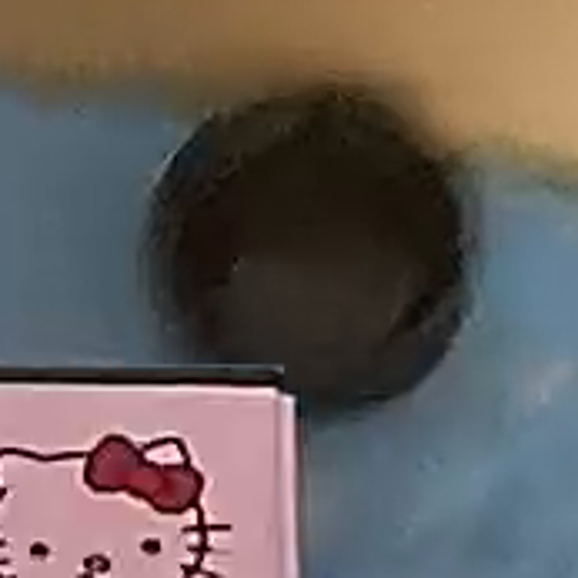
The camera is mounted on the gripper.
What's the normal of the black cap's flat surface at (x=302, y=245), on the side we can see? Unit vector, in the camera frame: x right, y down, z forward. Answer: [-0.23, -0.48, -0.85]
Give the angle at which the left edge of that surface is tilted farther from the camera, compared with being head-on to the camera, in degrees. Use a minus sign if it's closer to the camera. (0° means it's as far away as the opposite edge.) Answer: 15
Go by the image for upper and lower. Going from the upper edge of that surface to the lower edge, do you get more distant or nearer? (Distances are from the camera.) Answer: nearer
